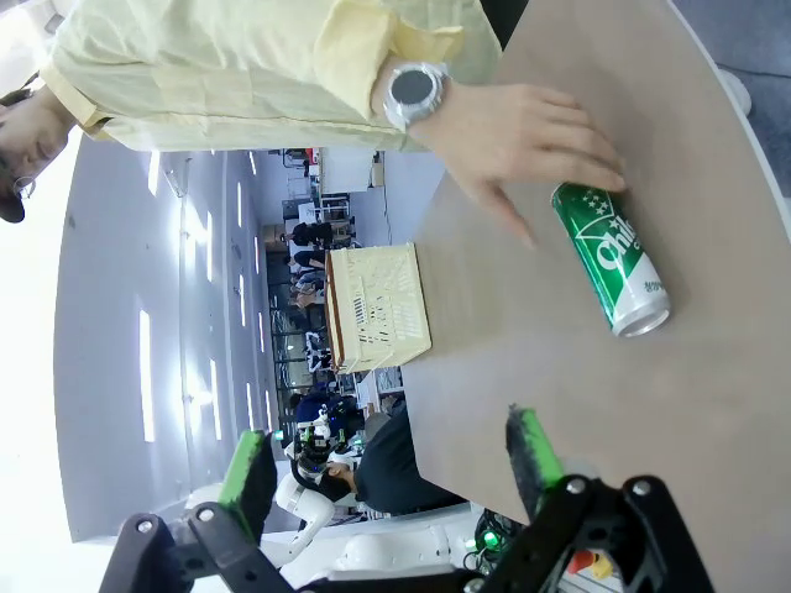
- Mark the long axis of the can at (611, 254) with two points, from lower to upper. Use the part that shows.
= (648, 331) and (570, 179)
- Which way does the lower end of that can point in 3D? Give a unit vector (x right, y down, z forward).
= (0.22, 0.86, -0.46)
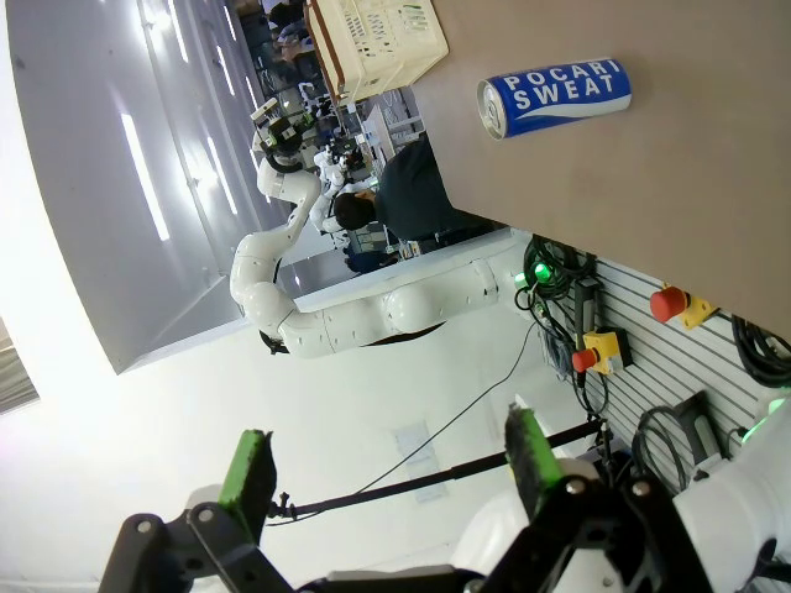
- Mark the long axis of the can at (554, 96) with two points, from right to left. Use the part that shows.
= (629, 82) and (479, 113)
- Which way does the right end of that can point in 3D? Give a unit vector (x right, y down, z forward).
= (0.94, -0.33, 0.04)
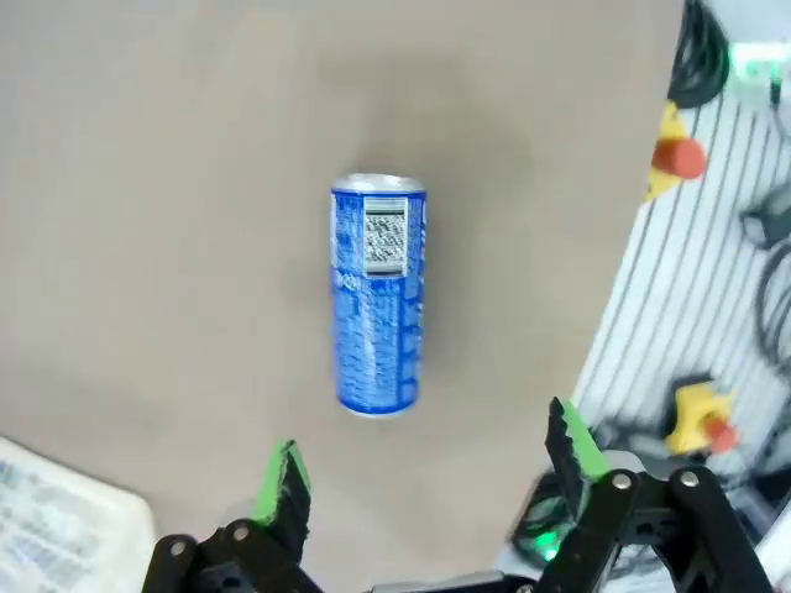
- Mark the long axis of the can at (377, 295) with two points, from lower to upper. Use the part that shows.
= (377, 416) and (378, 173)
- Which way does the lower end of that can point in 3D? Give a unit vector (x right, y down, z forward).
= (-0.02, 0.95, 0.32)
